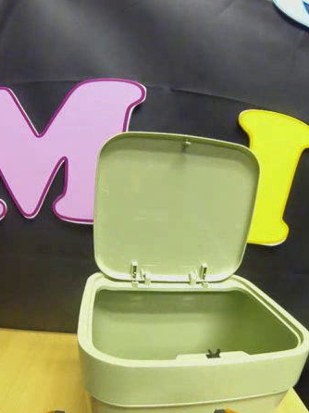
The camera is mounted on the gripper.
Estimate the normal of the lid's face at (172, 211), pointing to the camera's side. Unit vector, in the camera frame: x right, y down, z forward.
(0.14, 0.20, -0.97)
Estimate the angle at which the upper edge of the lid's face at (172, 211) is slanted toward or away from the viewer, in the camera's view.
Toward by 13 degrees
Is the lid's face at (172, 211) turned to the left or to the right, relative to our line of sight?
Right
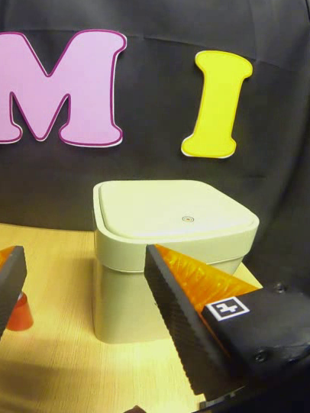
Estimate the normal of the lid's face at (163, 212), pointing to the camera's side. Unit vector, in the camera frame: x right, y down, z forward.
(0.10, -0.90, -0.42)
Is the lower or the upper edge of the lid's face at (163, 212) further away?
Upper
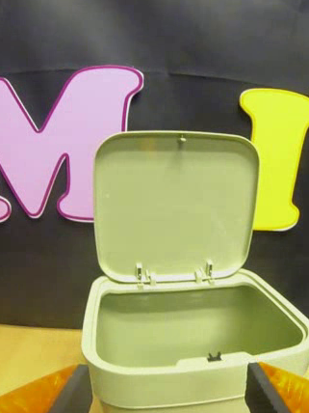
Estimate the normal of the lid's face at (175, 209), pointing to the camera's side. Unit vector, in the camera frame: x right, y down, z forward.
(0.11, 0.25, -0.96)
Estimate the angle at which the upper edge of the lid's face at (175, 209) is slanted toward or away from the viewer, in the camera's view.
Toward by 16 degrees
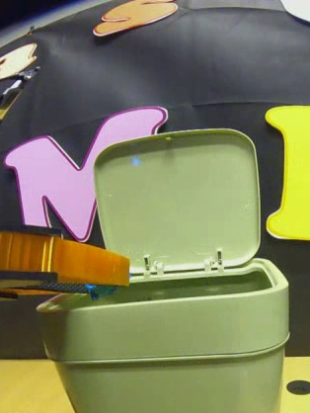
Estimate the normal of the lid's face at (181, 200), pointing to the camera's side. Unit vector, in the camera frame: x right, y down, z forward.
(-0.24, 0.03, -0.97)
